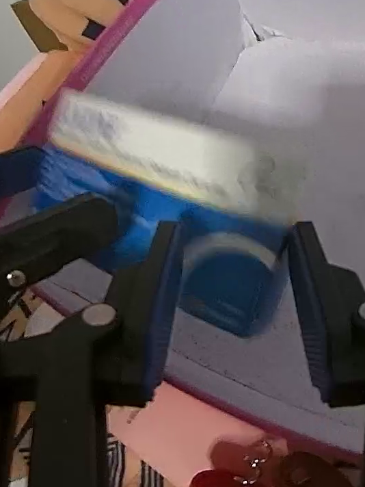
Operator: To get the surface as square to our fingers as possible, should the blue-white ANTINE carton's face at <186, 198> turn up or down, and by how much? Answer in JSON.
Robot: {"turn": "down", "degrees": 20}
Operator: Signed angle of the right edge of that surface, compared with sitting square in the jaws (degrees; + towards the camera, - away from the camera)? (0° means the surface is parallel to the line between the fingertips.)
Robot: 30
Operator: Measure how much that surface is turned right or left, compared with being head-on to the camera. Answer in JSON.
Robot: {"direction": "left", "degrees": 36}
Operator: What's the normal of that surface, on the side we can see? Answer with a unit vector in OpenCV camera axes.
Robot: (-0.60, 0.15, -0.79)
